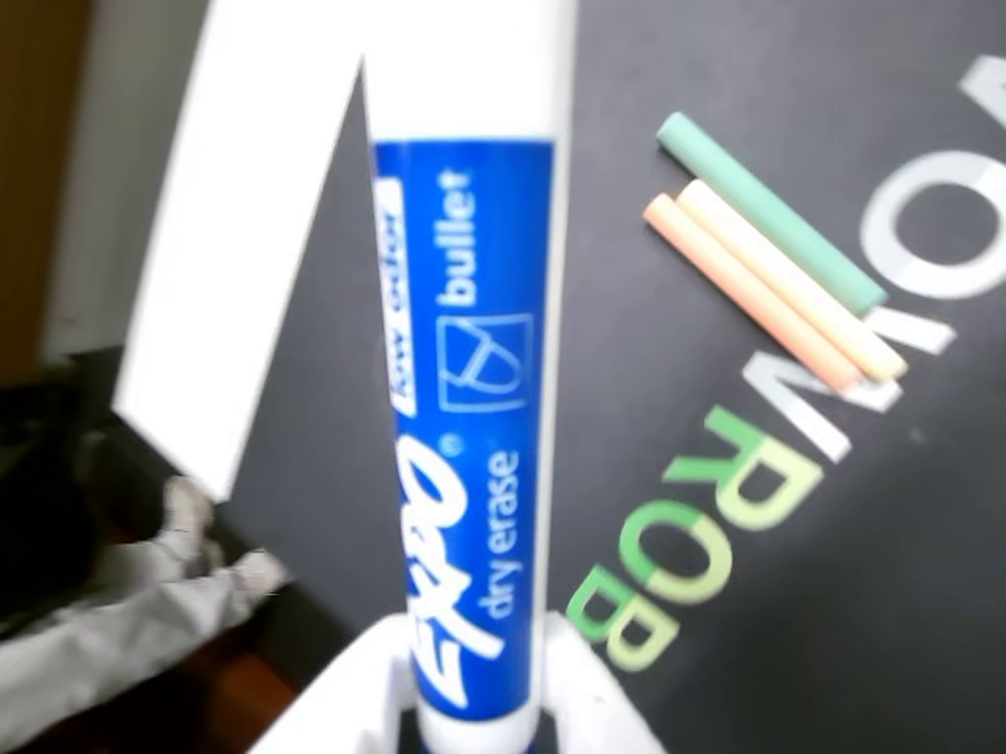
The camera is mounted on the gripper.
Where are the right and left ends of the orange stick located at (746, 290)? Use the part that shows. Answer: (849, 386) and (651, 201)
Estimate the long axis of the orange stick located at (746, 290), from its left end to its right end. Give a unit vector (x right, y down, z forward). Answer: x=0.70, y=0.71, z=-0.10
